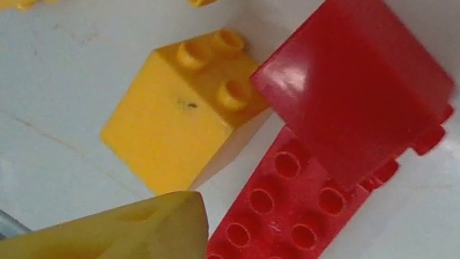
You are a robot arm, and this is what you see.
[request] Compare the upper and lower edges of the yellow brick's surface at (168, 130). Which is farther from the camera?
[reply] The lower edge
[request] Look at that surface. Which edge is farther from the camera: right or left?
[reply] The left edge
